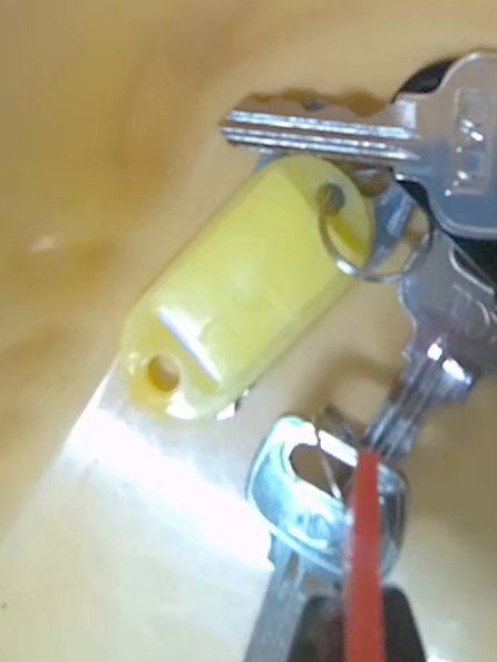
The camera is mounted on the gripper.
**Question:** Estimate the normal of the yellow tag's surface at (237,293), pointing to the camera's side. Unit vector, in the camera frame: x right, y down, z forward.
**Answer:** [-0.18, 0.27, -0.95]

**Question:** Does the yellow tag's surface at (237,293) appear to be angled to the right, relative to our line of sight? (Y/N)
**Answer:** N

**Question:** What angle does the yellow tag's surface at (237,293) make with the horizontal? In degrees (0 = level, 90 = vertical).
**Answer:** 4°

